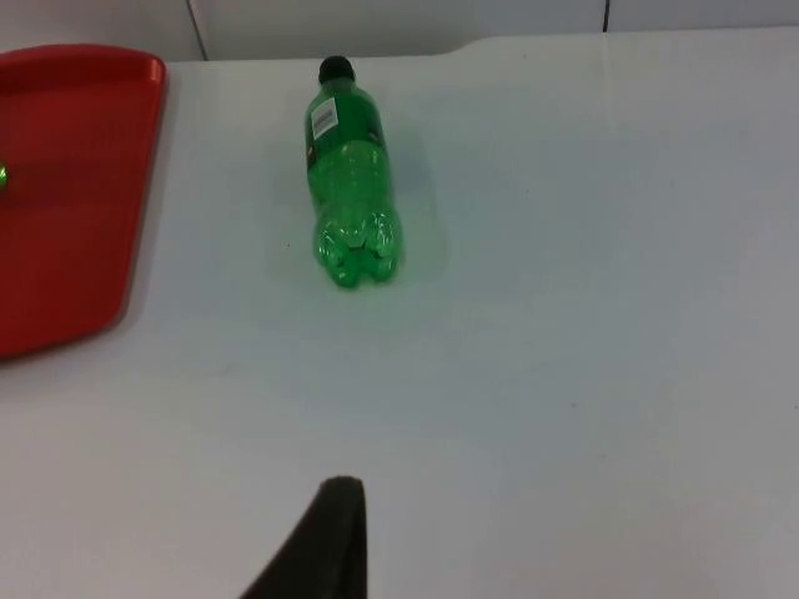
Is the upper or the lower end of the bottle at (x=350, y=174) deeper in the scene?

the upper end

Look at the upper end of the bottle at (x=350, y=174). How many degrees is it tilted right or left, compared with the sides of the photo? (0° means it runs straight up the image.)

6 deg left

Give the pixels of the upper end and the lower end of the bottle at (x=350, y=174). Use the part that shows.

(x=336, y=56) and (x=362, y=285)

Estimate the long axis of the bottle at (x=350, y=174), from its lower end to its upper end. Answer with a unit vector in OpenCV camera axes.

x=-0.11, y=-0.81, z=0.58

